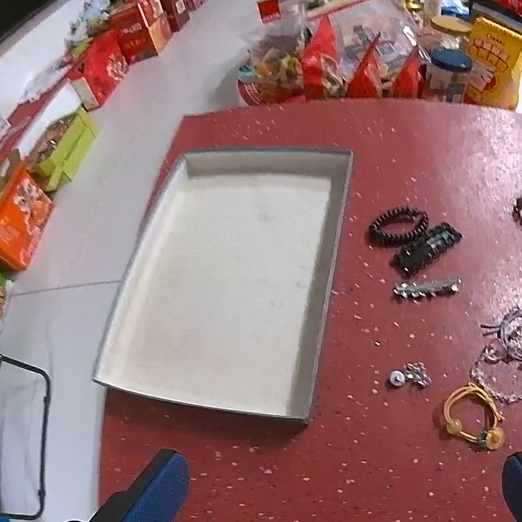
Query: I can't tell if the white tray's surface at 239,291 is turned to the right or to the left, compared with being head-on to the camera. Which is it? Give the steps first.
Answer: Normal (right, down, forward): x=-0.21, y=-0.53, z=-0.82
Result: Left
